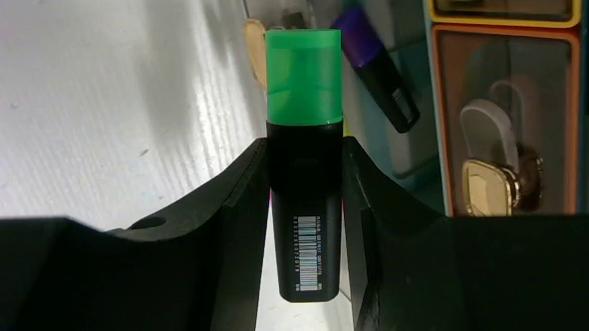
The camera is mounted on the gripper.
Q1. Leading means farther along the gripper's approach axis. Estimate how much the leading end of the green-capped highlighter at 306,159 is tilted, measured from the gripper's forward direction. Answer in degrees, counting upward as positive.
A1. 51

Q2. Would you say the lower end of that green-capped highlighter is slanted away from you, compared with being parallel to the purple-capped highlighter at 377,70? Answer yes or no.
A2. No

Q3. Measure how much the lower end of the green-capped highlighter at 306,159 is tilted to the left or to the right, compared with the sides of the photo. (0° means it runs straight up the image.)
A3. 1 degree right

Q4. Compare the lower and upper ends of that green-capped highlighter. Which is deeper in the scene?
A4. Lower

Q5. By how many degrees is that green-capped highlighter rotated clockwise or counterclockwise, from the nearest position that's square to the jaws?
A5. 0 degrees

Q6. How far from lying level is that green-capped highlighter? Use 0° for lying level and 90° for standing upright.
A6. 2 degrees

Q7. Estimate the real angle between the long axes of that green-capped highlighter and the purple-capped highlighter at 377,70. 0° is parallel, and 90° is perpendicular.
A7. 36 degrees

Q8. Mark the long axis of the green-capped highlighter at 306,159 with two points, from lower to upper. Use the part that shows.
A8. 309,301 and 304,30

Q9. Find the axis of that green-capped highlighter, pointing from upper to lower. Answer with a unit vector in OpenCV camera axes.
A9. [0.03, 0.93, 0.37]

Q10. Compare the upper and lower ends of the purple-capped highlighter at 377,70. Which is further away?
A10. Lower

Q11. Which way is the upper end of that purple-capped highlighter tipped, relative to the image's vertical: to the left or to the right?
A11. Left

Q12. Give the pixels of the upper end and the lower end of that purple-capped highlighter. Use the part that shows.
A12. 344,11 and 410,129

